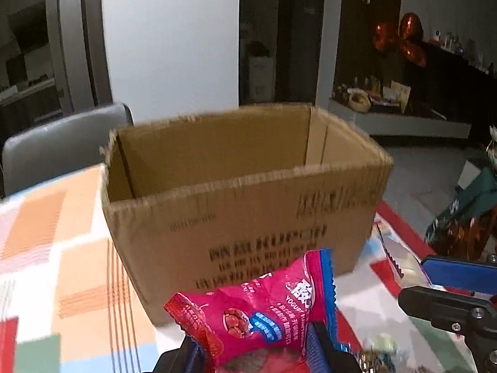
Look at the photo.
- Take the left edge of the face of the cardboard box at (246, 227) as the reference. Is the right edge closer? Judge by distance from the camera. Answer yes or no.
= no
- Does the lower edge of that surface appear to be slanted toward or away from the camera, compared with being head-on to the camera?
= away
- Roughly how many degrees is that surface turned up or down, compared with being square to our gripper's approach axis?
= 33 degrees down
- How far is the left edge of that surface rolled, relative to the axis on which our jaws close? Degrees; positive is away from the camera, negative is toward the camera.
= -19
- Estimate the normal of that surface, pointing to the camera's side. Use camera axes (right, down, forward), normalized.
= (0.31, 0.53, -0.79)
